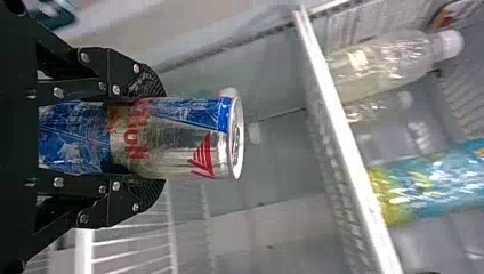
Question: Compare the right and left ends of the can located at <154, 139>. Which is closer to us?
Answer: Right.

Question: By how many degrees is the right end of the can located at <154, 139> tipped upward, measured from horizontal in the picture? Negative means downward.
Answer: 0

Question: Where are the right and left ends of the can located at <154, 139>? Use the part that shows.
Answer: <243, 139> and <38, 140>

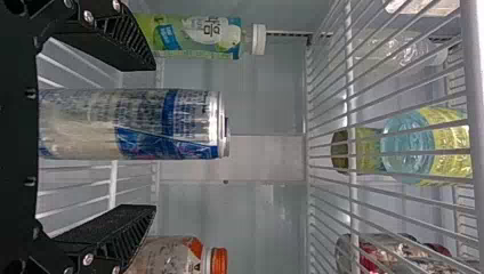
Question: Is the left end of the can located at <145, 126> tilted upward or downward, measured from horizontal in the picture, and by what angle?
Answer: 1° down.

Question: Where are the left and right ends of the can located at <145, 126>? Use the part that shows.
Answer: <38, 128> and <228, 124>

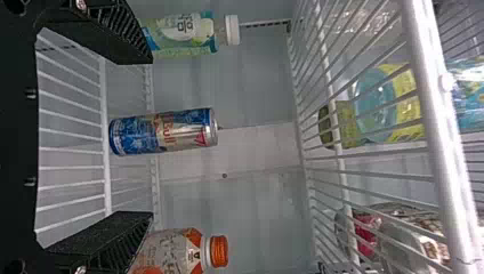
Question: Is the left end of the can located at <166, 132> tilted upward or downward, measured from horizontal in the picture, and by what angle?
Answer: 7° down.

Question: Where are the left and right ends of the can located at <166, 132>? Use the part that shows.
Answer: <109, 140> and <217, 126>

